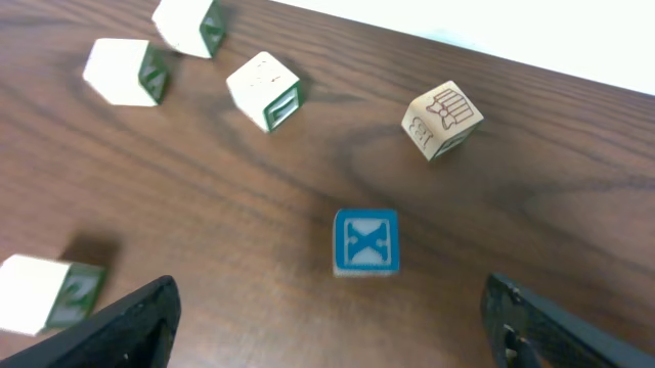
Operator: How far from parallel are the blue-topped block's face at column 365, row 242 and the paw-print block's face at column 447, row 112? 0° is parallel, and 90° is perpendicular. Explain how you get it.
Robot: Normal (right, down, forward): [0.00, -0.35, -0.94]
Other normal: [0.01, -0.33, -0.94]
Result: 1 degree.
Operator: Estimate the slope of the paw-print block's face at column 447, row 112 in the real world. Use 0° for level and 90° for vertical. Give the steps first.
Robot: Normal (right, down, forward): [0.01, -0.33, -0.94]
Up: [0.02, -0.32, -0.95]
Result: 1 degree.
